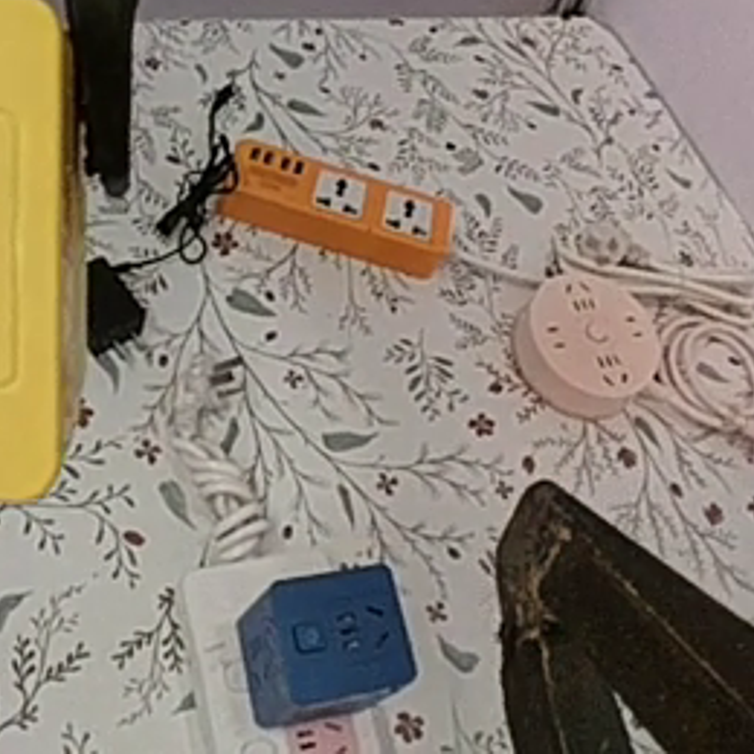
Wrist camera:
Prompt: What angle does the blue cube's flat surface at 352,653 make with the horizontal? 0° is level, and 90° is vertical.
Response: 2 degrees

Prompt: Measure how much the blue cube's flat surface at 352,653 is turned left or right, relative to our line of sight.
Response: 20 degrees right

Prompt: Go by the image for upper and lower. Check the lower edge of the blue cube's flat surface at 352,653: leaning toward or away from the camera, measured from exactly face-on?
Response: toward the camera

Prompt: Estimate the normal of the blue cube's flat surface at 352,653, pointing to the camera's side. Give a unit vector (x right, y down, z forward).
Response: x=0.33, y=-0.49, z=-0.81

